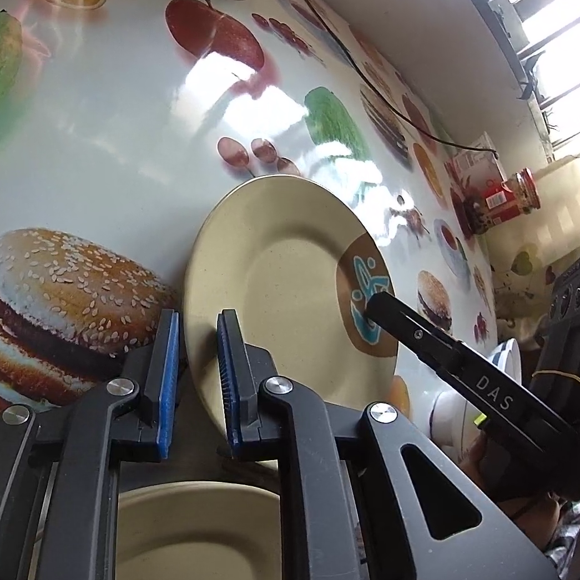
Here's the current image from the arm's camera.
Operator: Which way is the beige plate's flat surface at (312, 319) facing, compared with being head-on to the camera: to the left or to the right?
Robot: right
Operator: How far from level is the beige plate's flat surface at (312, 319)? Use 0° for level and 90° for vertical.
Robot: 4°
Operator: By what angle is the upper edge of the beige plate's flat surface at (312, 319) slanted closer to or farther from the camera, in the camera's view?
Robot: farther by 7°
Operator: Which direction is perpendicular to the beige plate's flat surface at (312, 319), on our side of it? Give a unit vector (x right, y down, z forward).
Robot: [0.65, -0.15, -0.74]
